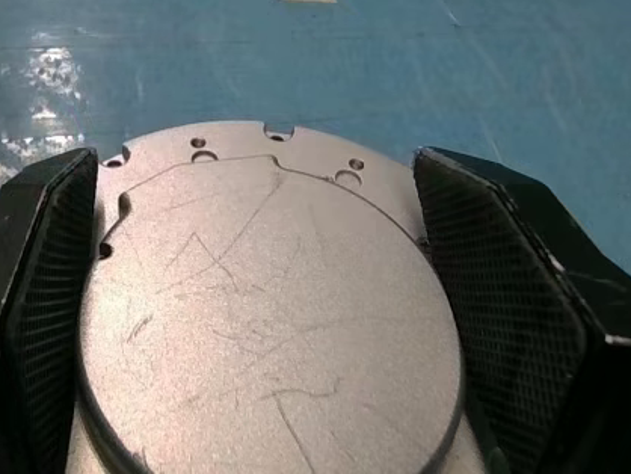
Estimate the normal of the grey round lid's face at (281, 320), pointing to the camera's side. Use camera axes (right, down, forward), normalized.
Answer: (0.19, -0.58, -0.79)
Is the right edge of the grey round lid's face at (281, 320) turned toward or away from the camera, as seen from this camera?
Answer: away from the camera
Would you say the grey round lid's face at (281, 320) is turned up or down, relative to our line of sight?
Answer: up
